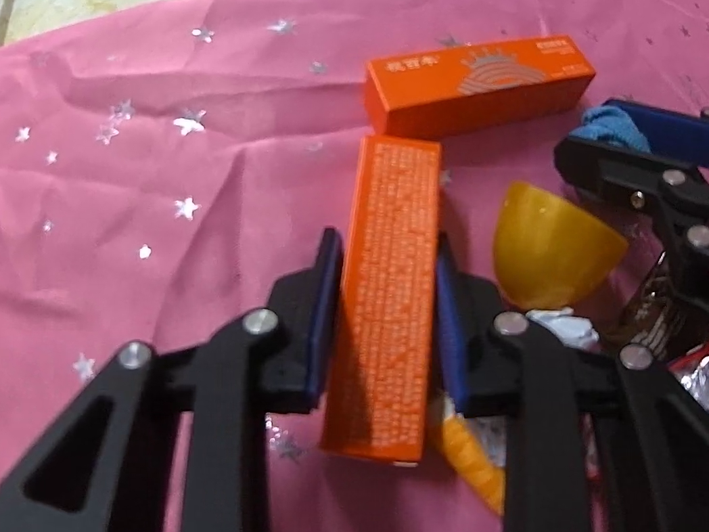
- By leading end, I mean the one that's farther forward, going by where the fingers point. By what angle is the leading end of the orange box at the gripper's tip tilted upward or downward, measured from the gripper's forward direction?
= Upward by 40°.
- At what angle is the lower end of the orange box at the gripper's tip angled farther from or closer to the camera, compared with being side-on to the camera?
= Closer to the camera by 17°.
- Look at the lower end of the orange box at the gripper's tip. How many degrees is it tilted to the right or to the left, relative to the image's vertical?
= To the left by 5°.
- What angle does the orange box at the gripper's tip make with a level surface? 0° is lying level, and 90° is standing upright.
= 2°.
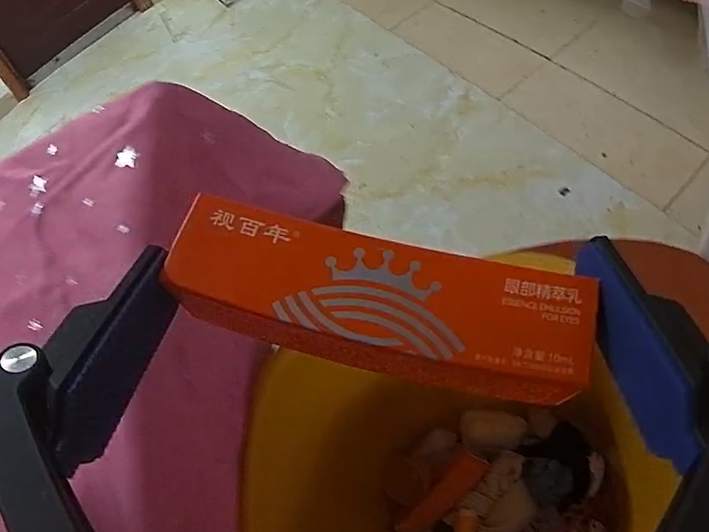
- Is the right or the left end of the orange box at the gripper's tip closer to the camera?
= The right end.
